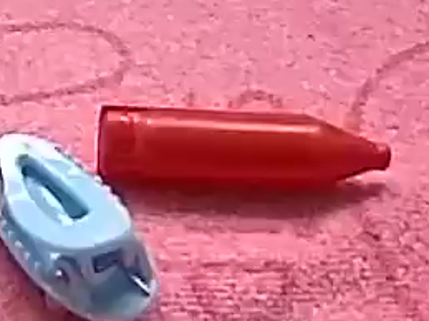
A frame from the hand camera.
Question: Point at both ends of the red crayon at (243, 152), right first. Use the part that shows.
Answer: (389, 161) and (96, 142)

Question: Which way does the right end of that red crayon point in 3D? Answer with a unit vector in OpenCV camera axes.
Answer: (1.00, 0.06, 0.04)

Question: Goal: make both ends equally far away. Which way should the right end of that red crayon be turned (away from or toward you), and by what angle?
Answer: turn it 4° toward me

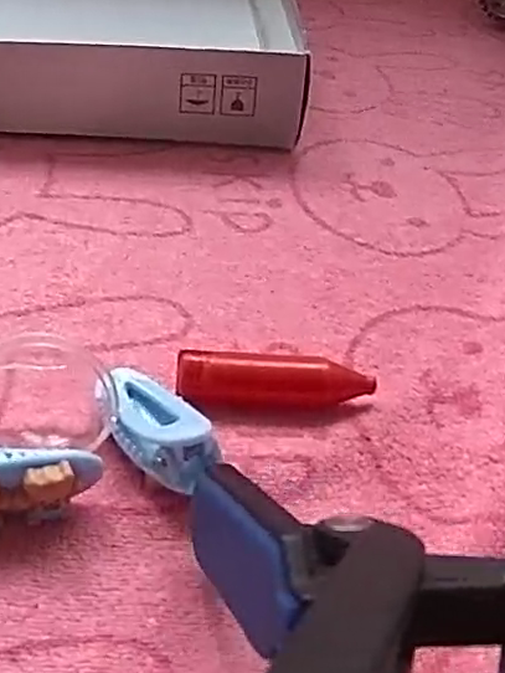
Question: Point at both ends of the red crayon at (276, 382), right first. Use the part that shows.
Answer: (375, 386) and (176, 376)

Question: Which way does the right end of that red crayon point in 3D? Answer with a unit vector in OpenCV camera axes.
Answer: (0.99, 0.06, 0.10)

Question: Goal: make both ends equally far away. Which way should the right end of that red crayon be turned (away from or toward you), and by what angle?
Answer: turn it 7° toward me

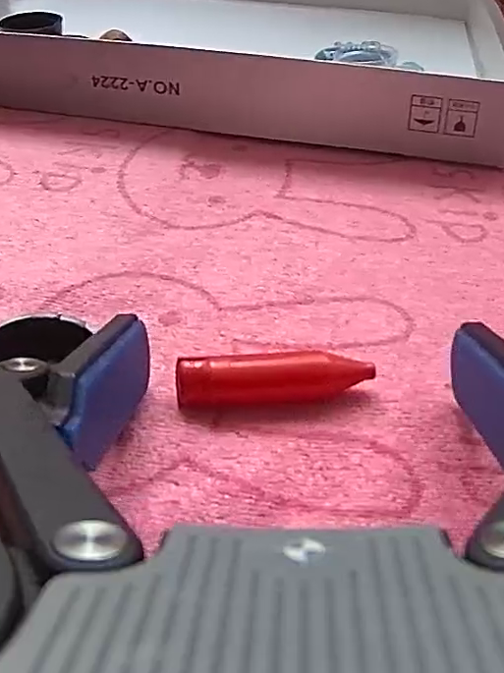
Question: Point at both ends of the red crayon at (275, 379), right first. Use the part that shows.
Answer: (375, 370) and (175, 385)

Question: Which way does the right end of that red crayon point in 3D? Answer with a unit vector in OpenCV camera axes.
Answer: (0.99, -0.06, 0.15)

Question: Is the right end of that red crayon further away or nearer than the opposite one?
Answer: further away

